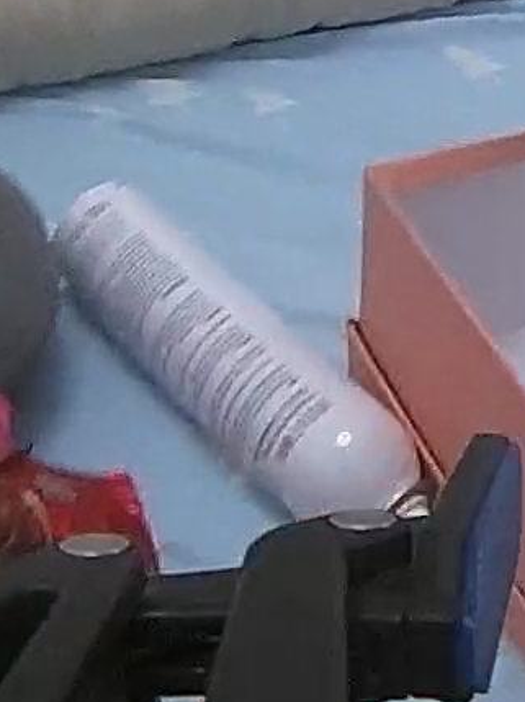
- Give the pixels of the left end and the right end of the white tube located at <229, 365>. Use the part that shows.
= <69, 209> and <395, 514>
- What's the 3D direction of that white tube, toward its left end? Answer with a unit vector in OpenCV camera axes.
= (-0.64, -0.57, 0.52)
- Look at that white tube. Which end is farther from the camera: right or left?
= The left end
